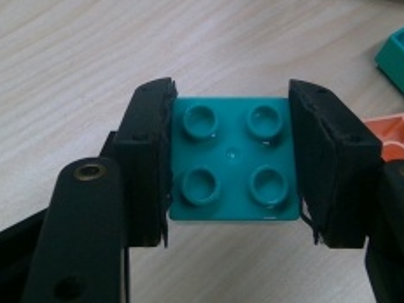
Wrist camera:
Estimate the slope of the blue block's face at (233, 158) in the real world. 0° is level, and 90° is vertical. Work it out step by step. Normal (right, down, forward): (0.06, -0.26, -0.96)
Up: (-0.03, -0.31, -0.95)
Result: 6°.
